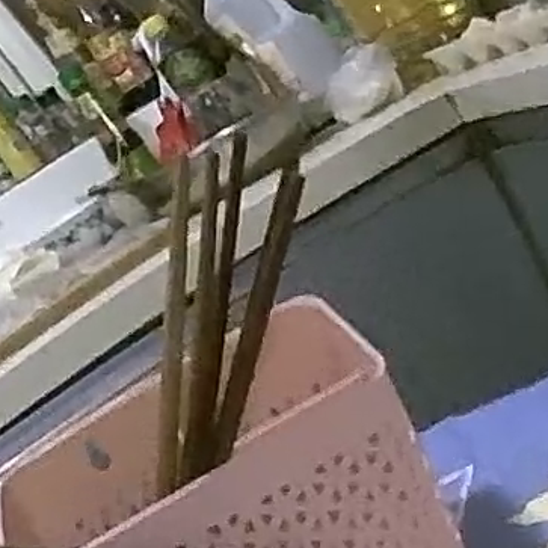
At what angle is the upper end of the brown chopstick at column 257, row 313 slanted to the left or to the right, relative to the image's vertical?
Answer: 15 degrees to the right
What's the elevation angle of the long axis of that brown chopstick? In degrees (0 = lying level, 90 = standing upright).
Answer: 46 degrees
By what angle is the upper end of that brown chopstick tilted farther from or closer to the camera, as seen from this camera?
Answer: 23 degrees closer to the camera
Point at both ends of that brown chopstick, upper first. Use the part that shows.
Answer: column 297, row 160 and column 216, row 466
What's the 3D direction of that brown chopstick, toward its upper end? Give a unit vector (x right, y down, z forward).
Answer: (0.25, -0.91, -0.34)
